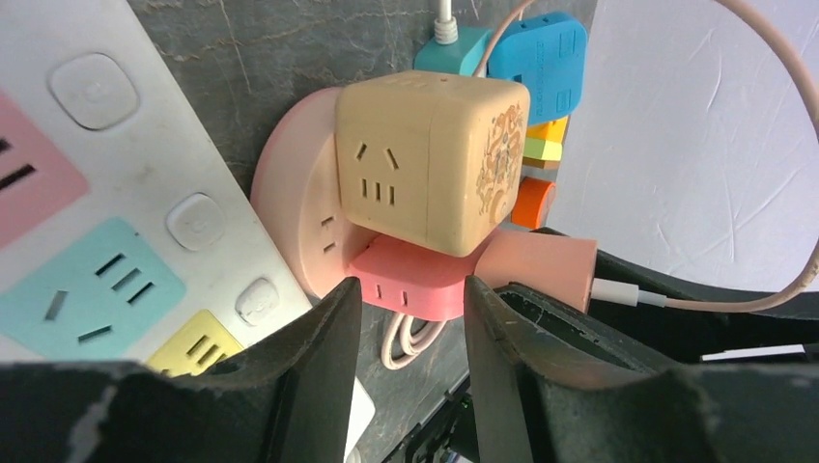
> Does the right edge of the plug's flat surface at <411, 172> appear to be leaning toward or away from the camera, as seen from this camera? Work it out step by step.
Normal (right, down, forward): x=-0.55, y=0.37, z=-0.75
Result: toward the camera
